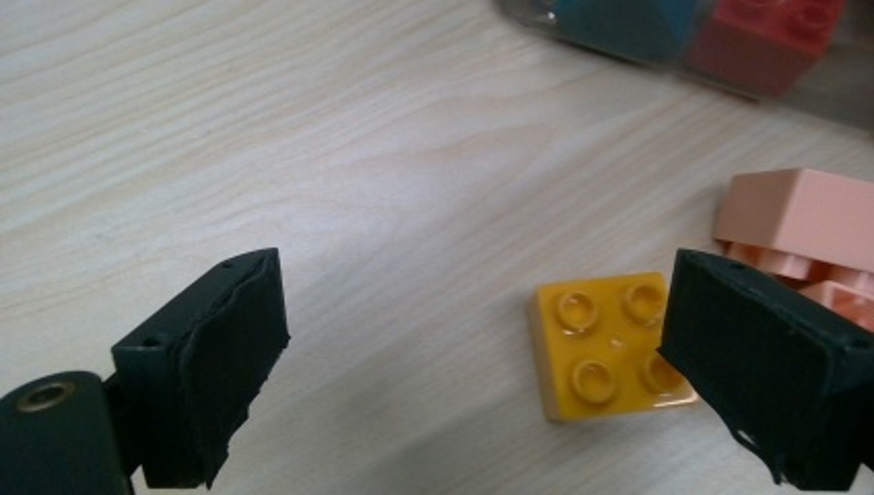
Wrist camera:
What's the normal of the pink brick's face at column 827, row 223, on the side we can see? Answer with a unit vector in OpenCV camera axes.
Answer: [-0.20, 0.05, -0.98]
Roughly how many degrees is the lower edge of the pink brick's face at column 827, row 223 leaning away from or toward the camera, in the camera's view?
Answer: 1° away
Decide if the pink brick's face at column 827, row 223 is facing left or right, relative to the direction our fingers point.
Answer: left
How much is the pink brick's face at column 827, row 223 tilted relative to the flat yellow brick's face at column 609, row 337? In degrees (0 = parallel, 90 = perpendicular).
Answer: 20°
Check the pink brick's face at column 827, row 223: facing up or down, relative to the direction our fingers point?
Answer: up
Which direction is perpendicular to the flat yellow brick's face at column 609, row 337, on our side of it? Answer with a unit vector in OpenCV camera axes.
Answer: [-0.02, -0.25, -0.97]
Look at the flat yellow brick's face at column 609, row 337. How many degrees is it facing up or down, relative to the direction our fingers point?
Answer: 32° up
